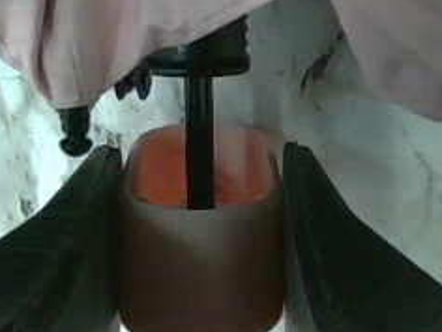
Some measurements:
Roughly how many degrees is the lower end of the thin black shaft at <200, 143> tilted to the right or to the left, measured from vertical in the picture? 2 degrees to the right
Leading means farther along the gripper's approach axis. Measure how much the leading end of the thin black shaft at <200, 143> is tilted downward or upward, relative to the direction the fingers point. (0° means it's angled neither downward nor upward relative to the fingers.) 18 degrees upward
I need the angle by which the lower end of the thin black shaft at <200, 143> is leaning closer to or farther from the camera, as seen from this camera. 16 degrees closer to the camera
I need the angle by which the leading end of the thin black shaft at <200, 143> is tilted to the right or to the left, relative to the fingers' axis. 2 degrees to the left
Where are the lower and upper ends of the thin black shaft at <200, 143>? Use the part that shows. <201, 209> and <198, 77>
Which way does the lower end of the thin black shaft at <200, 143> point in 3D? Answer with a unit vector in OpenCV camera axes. x=0.04, y=0.97, z=-0.25
